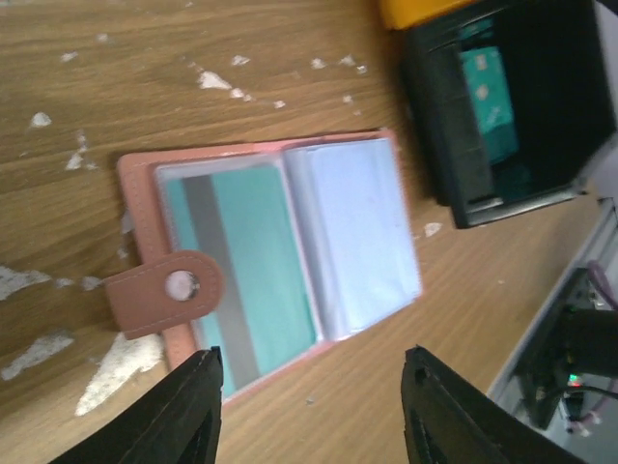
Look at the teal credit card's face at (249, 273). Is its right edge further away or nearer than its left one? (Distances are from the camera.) Further away
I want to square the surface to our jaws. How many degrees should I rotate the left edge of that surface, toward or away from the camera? Turn it away from the camera by 38°
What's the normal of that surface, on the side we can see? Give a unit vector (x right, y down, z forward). x=0.61, y=-0.10, z=-0.79
